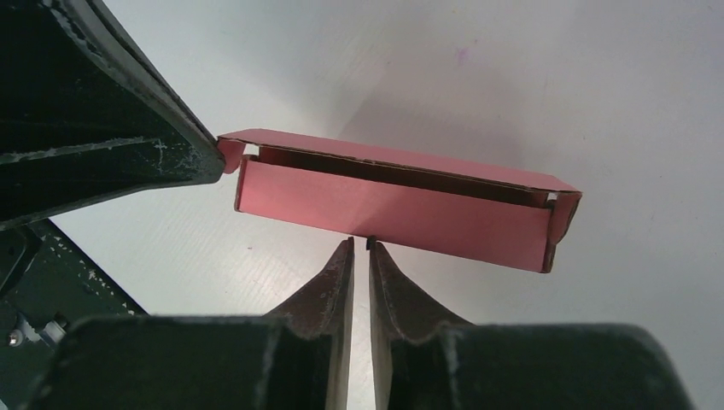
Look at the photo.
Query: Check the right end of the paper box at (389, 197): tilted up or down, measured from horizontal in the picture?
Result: down
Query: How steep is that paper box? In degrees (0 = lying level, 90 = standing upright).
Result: 3 deg
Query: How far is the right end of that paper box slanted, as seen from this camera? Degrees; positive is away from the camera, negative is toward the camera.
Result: -9
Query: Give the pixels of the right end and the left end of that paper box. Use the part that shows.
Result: (574, 228) and (214, 167)
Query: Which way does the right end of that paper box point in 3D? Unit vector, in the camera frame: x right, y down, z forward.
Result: x=0.97, y=0.17, z=-0.19
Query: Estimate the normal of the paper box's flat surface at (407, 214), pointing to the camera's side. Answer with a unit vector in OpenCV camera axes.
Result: x=-0.24, y=0.24, z=-0.94
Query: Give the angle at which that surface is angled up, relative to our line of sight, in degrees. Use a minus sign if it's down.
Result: -15
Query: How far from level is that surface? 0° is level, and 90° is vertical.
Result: 19 deg
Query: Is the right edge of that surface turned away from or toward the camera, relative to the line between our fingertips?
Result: toward
